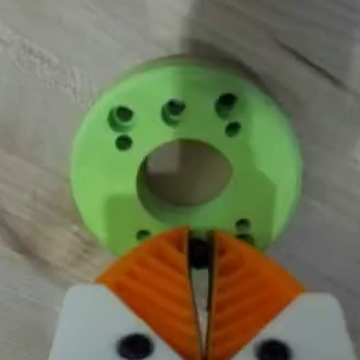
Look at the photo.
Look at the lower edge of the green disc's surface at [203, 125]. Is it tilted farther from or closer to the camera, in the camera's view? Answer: Farther
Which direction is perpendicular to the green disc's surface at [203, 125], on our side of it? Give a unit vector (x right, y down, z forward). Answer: [-0.03, 0.41, -0.91]
